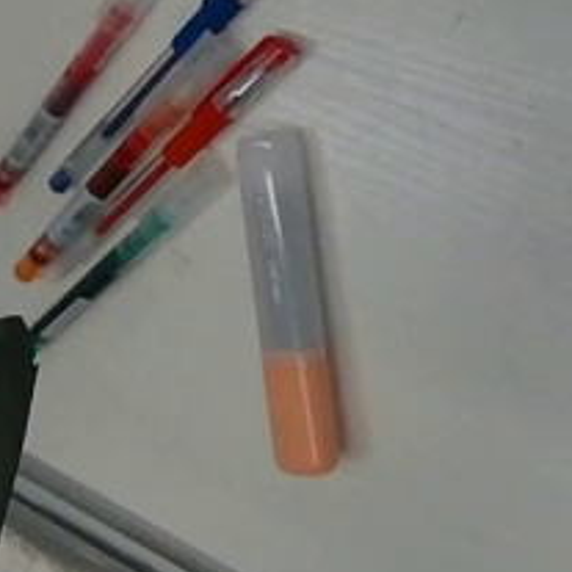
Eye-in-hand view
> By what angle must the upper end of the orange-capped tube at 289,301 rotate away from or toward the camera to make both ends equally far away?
Turn it 5° away from the camera
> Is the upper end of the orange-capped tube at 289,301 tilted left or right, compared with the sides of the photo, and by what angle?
7° left
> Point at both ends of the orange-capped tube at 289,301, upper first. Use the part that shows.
268,132 and 311,475
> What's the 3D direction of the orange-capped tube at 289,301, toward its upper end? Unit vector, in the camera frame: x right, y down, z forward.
x=-0.13, y=-0.99, z=-0.07
